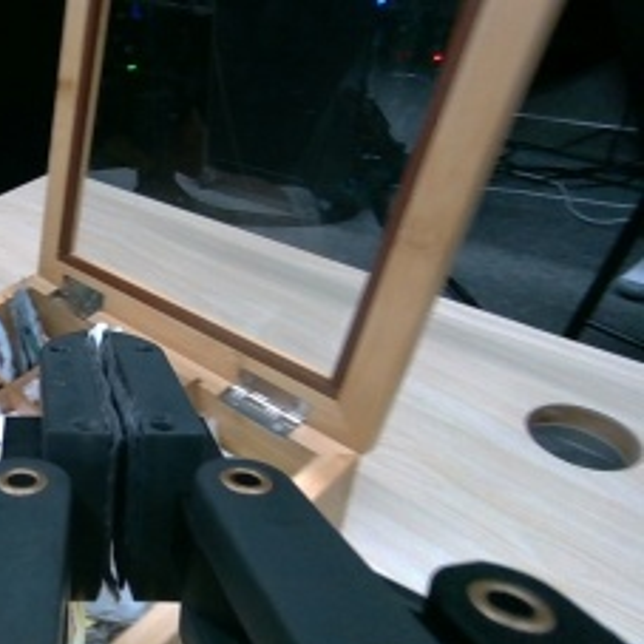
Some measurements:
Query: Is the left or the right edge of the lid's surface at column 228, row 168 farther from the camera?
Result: the left edge
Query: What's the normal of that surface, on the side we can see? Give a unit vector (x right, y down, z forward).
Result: x=-0.47, y=0.19, z=-0.86
